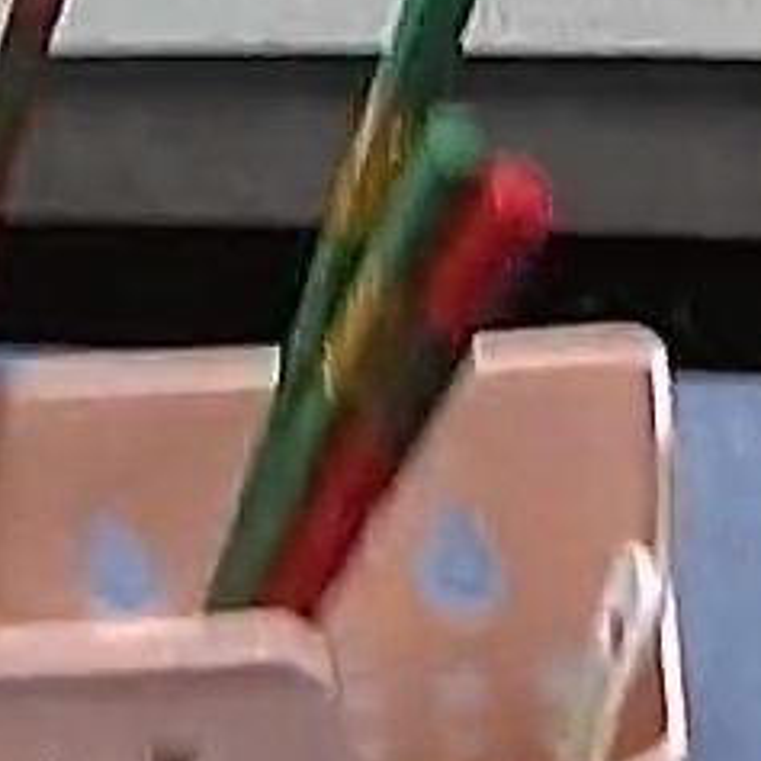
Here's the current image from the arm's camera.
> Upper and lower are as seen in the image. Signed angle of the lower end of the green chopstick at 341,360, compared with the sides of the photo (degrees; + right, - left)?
-28
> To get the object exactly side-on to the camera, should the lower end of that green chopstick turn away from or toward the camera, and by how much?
Turn it 42 degrees toward the camera
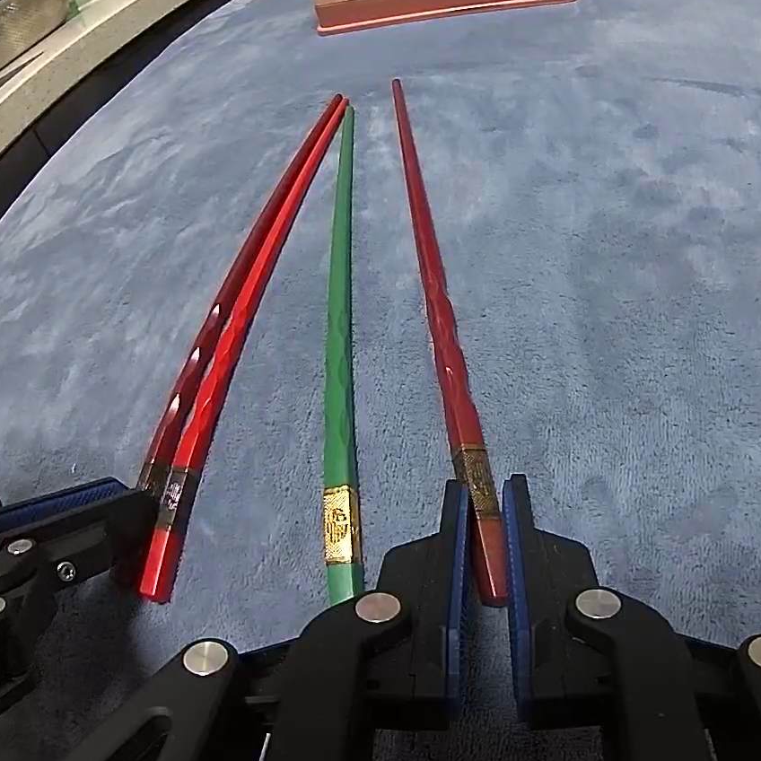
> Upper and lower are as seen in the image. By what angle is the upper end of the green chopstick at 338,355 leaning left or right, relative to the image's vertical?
0 degrees
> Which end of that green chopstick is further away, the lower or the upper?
The upper end
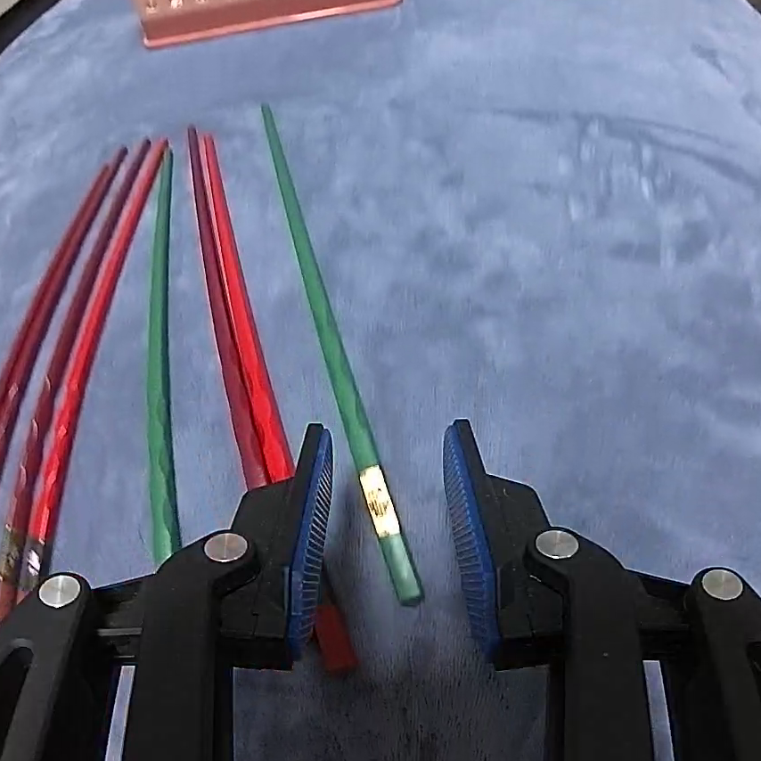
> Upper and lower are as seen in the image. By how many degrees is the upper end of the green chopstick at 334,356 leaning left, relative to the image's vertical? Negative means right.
17
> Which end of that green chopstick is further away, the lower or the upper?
The upper end
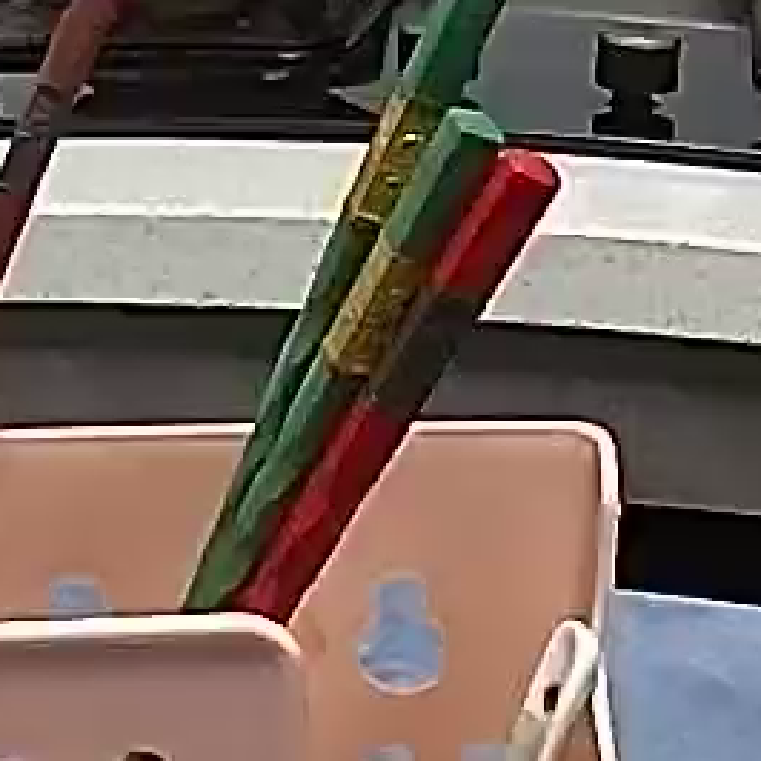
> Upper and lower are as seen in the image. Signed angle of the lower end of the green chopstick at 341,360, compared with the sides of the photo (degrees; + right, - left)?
-30
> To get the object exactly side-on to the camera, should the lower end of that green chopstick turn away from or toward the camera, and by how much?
Turn it 30 degrees toward the camera
